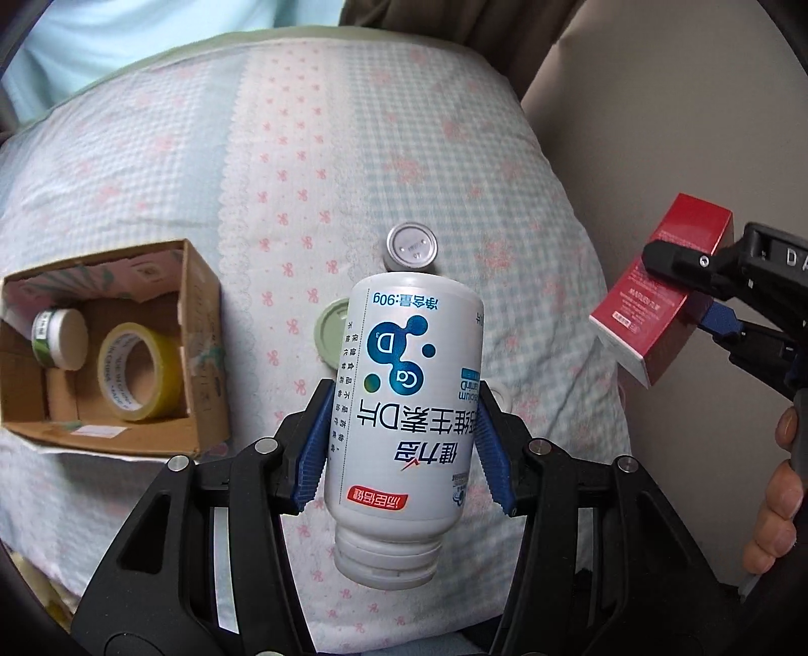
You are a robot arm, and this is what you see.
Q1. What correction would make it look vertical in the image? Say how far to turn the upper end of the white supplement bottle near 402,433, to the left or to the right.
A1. turn it left by 6°

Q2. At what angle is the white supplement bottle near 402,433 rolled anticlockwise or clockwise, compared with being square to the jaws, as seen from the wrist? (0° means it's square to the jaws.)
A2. clockwise by 6°

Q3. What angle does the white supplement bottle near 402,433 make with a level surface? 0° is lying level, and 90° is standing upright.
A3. 2°

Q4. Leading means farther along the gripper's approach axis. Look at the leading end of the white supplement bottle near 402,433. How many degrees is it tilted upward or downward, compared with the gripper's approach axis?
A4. up by 62°

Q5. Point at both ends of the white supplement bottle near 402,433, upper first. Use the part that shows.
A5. 419,273 and 384,589

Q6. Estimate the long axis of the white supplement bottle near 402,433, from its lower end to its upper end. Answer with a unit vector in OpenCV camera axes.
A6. [0.10, -0.98, 0.15]

